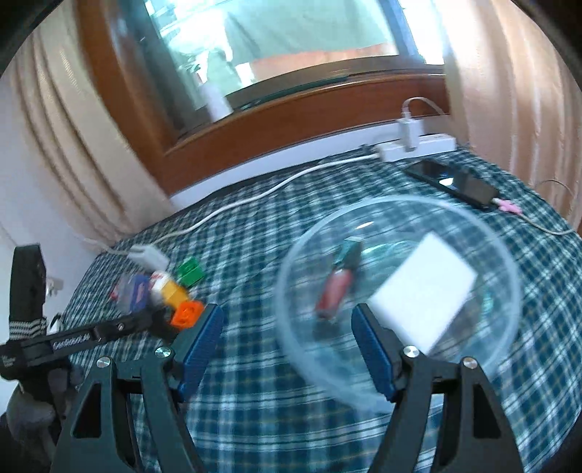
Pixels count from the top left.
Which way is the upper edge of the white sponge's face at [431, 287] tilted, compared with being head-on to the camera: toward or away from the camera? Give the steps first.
Normal (right, down, forward): x=-0.21, y=-0.69, z=-0.69
Result: Away from the camera
